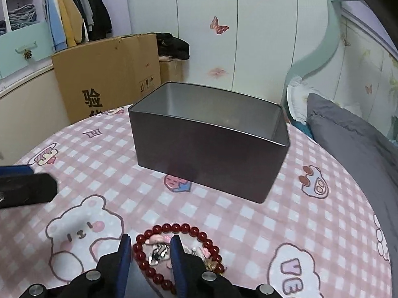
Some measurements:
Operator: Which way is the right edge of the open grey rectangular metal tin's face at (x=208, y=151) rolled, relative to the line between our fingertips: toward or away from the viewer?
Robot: Toward the viewer
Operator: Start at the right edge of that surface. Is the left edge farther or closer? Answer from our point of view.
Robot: Farther
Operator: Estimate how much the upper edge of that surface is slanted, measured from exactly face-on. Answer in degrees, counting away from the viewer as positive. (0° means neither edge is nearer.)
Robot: -35
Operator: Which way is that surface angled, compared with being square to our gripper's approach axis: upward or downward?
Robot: Downward
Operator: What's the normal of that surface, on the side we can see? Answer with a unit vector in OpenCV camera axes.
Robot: (-0.29, 0.54, -0.79)
